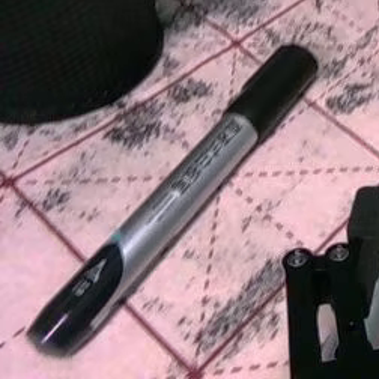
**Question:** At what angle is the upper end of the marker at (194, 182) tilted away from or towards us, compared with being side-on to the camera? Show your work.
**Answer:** Ends: upper (307, 51); lower (44, 353)
Axis, lower to upper (right, down, forward): [0.58, -0.73, 0.35]
Result: 23 degrees away

